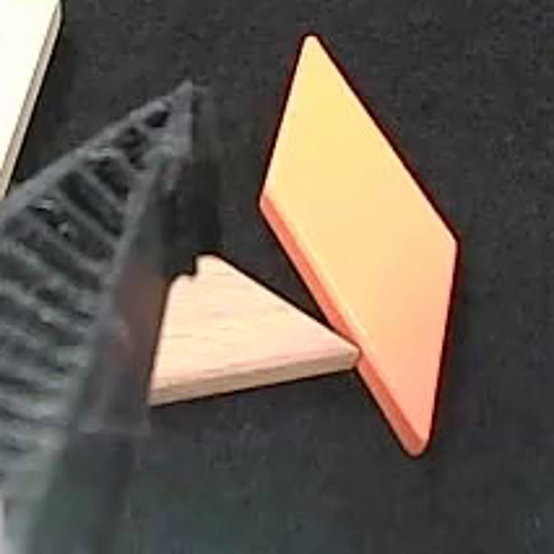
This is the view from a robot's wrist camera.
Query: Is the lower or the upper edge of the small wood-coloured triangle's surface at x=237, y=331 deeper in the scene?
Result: upper
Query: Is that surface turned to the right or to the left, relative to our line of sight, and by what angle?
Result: right by 3 degrees
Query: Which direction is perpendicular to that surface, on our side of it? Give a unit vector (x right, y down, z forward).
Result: x=0.07, y=-0.40, z=-0.92
